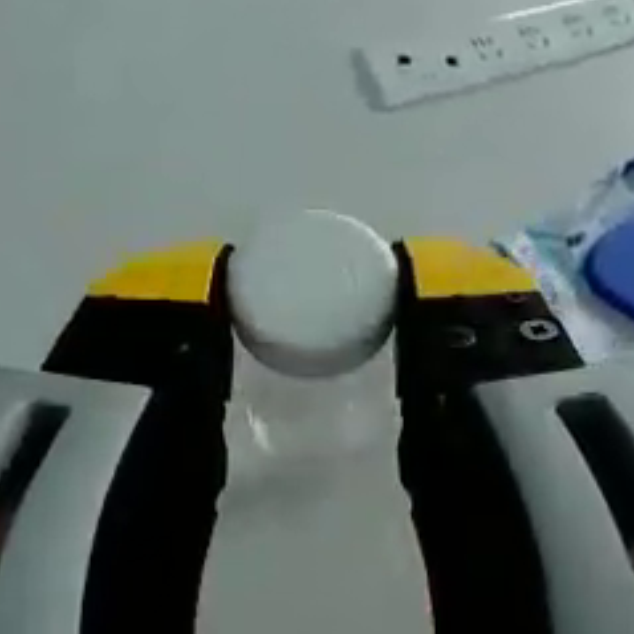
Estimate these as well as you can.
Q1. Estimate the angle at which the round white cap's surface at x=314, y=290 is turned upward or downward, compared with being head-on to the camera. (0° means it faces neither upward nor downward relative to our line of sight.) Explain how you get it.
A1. Normal (right, down, forward): x=0.03, y=-0.03, z=-1.00
Result: 4° upward

